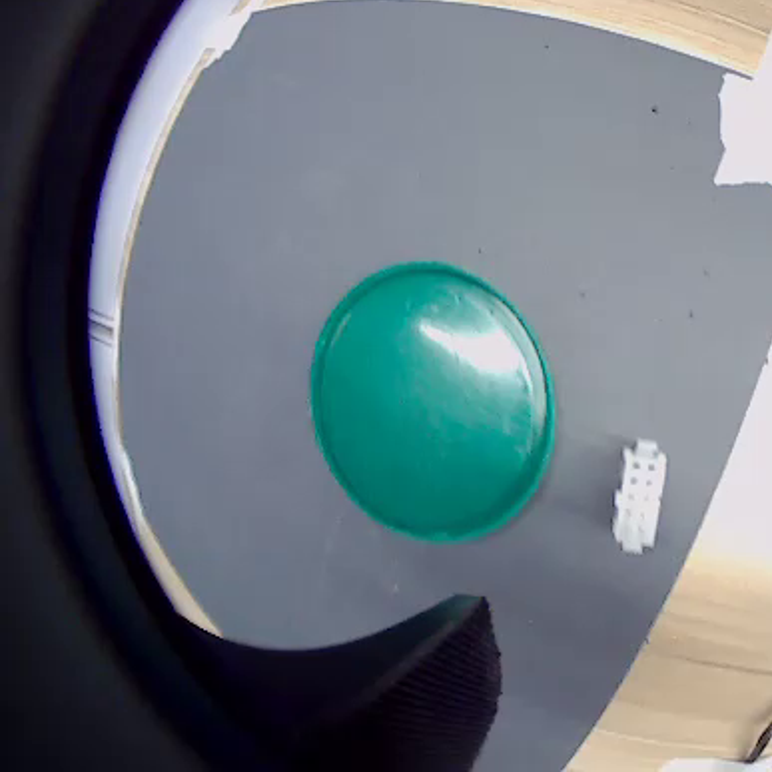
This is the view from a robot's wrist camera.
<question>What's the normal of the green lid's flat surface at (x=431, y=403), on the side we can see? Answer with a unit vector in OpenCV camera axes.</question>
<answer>x=-0.42, y=-0.02, z=-0.91</answer>
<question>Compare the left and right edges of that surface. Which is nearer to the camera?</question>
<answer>The right edge</answer>
